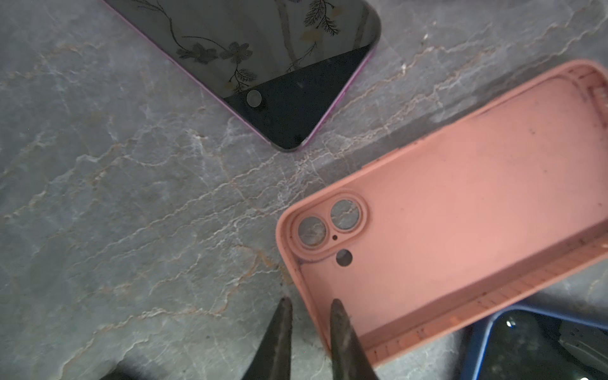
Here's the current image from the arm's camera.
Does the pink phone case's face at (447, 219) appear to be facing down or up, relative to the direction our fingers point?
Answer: up
